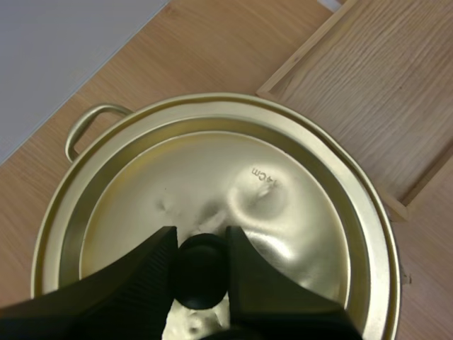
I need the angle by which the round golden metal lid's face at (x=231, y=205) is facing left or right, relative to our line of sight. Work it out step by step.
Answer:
Normal (right, down, forward): (-0.11, -0.10, -0.99)
Result: 5° left
